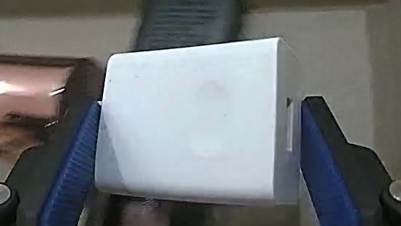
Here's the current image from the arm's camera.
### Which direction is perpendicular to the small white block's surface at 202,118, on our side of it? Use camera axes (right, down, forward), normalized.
x=-0.37, y=-0.15, z=-0.92

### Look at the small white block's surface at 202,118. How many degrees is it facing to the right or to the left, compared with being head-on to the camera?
left by 21°

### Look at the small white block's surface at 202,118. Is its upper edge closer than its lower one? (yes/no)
no

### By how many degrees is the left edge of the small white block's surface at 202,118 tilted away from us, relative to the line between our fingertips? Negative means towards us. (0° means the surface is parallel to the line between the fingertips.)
22

